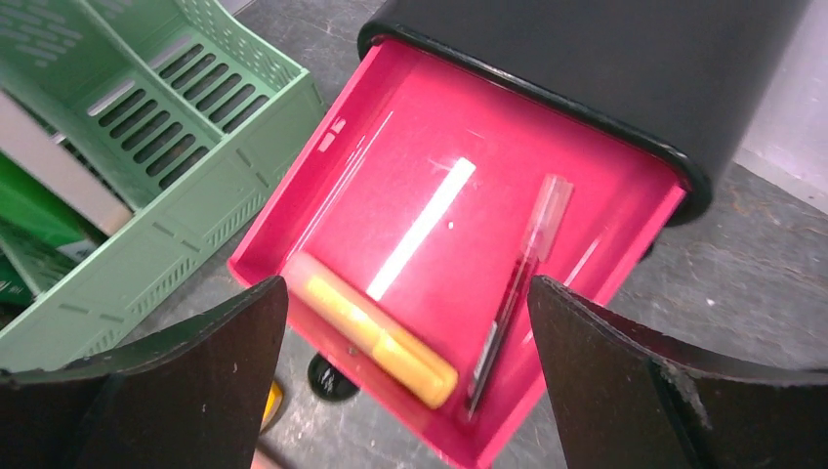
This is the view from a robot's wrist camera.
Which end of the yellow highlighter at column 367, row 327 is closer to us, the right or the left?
Right.
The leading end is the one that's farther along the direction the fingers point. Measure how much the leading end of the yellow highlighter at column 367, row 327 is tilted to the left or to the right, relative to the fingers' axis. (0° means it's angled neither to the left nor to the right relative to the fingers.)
53° left.
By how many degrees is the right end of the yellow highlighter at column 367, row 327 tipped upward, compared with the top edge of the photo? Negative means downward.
-39
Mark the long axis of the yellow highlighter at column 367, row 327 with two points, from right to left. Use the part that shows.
column 450, row 393 and column 286, row 262
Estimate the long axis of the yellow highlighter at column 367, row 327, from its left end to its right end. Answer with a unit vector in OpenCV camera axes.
[0.79, 0.55, -0.27]
